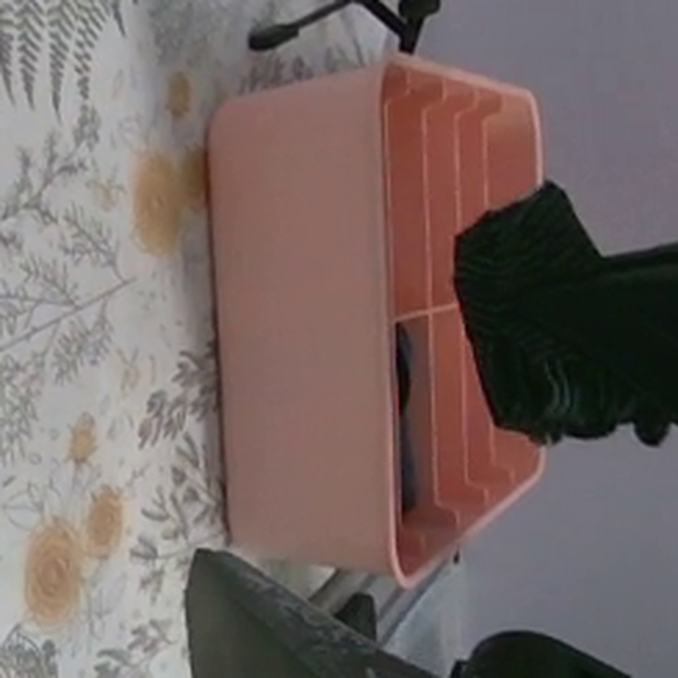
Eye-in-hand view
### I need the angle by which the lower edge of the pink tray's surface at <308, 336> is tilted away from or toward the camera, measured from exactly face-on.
Away by 6 degrees

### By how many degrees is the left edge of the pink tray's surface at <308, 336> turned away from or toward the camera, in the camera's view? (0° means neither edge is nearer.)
Away by 28 degrees

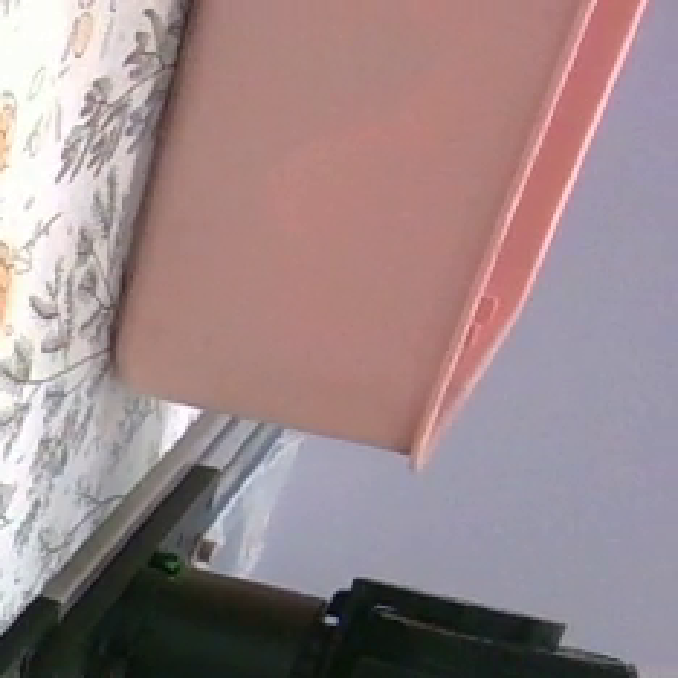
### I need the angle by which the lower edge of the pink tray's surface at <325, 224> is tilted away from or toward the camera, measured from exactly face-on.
Away by 4 degrees

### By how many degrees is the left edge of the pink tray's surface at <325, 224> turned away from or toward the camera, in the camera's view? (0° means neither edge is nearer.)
Away by 17 degrees

